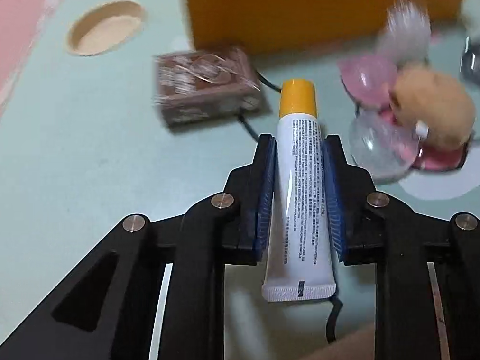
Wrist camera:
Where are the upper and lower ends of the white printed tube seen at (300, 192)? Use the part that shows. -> (298, 79) and (303, 302)
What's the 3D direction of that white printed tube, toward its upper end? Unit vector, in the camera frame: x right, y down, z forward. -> (0.10, -0.92, 0.39)
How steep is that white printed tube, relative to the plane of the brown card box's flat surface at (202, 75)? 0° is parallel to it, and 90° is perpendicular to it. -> 1°
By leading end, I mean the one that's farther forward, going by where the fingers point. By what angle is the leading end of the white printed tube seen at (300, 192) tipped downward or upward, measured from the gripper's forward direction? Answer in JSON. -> {"direction": "up", "degrees": 30}
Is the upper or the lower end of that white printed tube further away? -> Upper
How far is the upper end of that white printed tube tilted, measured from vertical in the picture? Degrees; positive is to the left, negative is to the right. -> 1
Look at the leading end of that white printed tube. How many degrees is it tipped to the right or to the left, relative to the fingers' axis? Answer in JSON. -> {"direction": "none", "degrees": 0}
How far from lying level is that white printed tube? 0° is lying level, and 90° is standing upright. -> 0°
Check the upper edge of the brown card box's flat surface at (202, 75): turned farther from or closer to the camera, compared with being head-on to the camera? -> Farther
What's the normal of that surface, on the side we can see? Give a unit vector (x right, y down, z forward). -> (-0.05, -0.39, -0.92)
